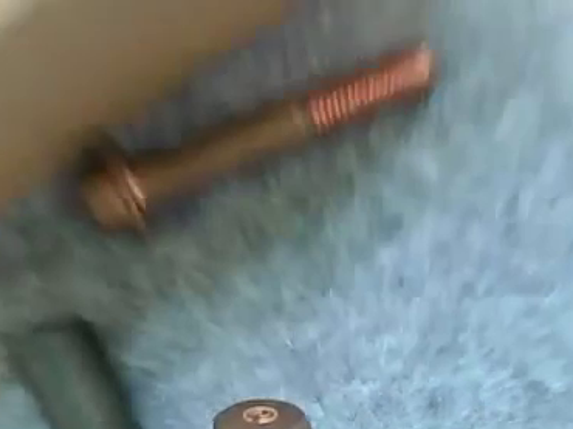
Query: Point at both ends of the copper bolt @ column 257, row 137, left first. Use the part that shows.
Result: column 89, row 208 and column 434, row 61
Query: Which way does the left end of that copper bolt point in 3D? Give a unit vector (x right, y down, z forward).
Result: (-0.92, 0.38, -0.09)
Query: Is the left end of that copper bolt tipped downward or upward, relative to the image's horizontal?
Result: downward
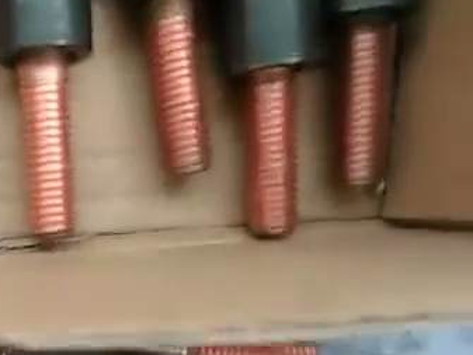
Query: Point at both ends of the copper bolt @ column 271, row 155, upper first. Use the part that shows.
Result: column 272, row 68 and column 270, row 237
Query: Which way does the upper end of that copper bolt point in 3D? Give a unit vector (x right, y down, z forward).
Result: (-0.03, -0.99, -0.10)
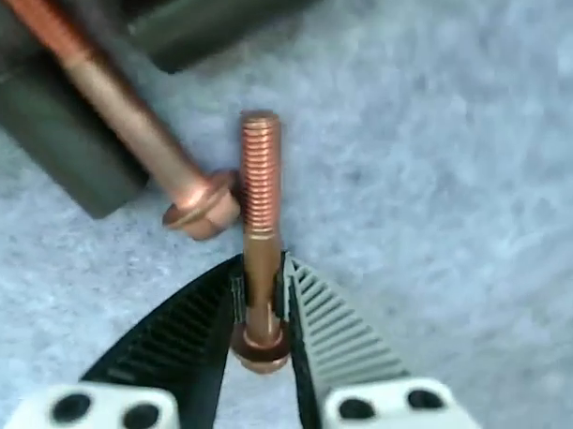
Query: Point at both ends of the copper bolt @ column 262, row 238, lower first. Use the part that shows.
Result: column 261, row 373 and column 262, row 111
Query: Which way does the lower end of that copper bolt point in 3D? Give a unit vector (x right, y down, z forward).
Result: (-0.03, 0.84, 0.54)
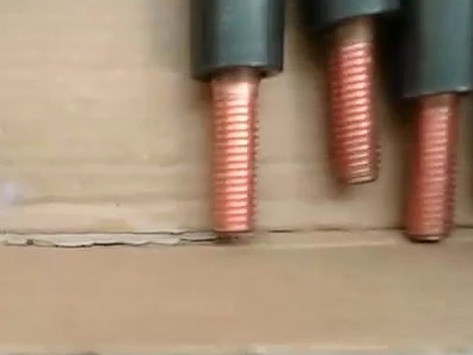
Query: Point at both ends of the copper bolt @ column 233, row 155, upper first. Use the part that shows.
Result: column 235, row 67 and column 232, row 237
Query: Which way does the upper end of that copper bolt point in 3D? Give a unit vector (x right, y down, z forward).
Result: (0.01, -1.00, -0.02)
